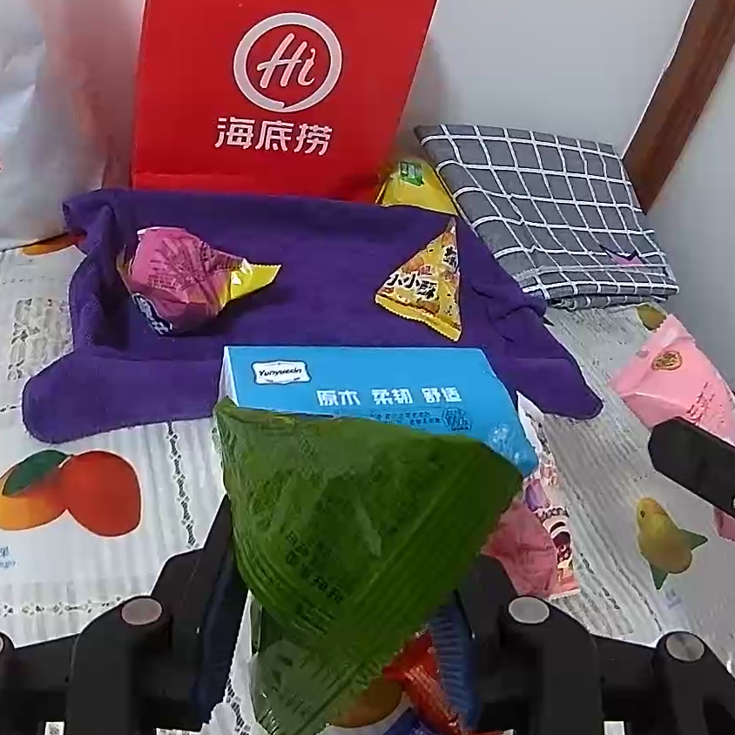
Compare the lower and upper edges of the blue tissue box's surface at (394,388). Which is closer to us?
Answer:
The lower edge.
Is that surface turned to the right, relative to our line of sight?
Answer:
Yes.
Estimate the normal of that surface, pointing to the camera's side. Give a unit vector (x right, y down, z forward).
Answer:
[0.28, -0.71, -0.65]
